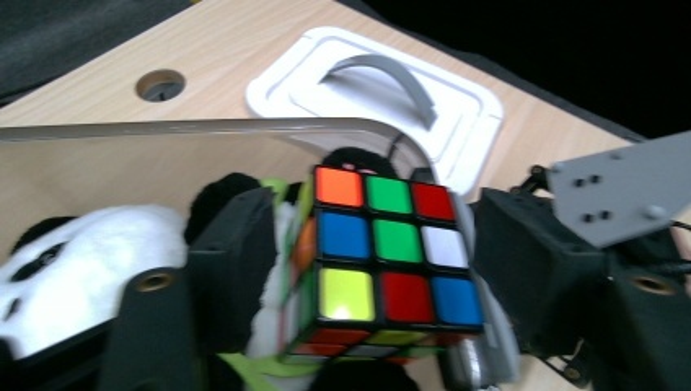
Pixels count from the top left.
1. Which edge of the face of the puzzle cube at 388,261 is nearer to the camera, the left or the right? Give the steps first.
Normal (right, down, forward): (0.32, -0.58, -0.75)
Result: the left edge
